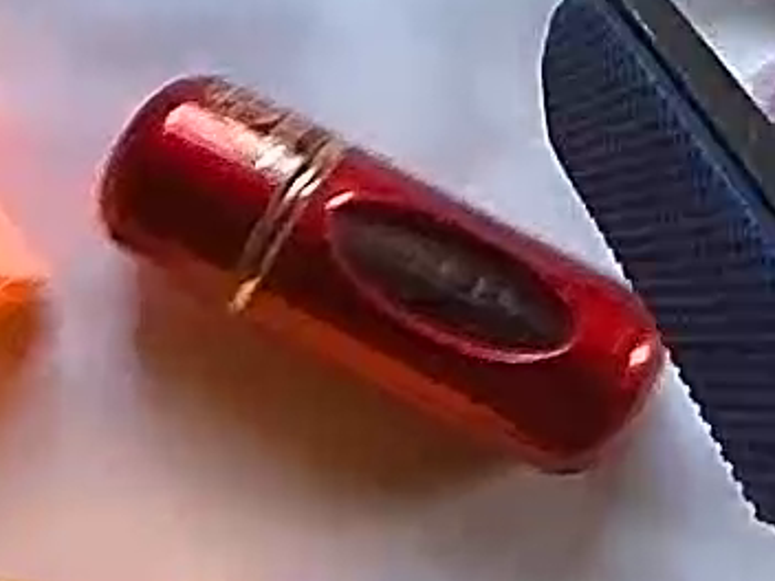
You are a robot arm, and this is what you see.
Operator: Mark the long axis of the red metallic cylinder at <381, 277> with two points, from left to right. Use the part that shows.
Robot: <123, 133> and <641, 406>
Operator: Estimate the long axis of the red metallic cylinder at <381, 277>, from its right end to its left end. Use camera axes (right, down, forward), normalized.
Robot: (-0.87, -0.50, 0.04)
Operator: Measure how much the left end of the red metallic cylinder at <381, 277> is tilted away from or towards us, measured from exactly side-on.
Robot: Away from us by 3°
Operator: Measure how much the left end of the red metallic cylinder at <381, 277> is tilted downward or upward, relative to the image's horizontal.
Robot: Upward by 28°
